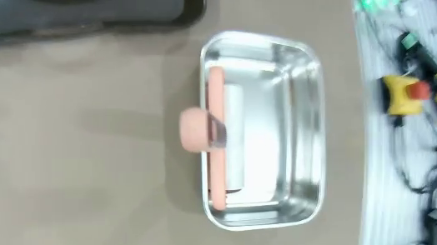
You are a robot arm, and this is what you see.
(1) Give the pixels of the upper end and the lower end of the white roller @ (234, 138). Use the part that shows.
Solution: (233, 84) and (235, 192)
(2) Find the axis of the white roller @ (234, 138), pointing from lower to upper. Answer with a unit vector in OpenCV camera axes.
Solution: [-0.02, -0.99, 0.11]
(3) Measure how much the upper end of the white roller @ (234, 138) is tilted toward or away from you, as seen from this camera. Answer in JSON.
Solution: {"direction": "away", "degrees": 3}
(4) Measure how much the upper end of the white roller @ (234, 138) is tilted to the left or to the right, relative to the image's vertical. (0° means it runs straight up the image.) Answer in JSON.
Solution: {"direction": "left", "degrees": 1}
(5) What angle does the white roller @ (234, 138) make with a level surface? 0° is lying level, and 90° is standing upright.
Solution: 1 deg.
